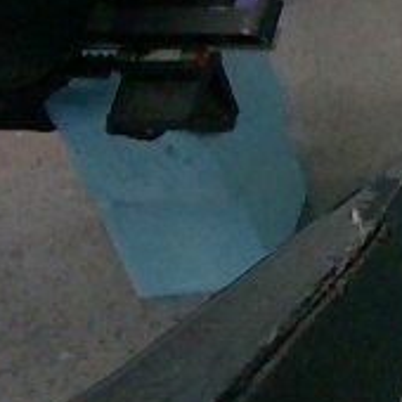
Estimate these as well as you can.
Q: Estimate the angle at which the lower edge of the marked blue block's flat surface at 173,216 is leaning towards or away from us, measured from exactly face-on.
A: Away by 50°
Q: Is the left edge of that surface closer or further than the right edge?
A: Further
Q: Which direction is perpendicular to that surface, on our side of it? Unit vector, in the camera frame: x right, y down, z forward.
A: [-0.25, 0.73, -0.64]
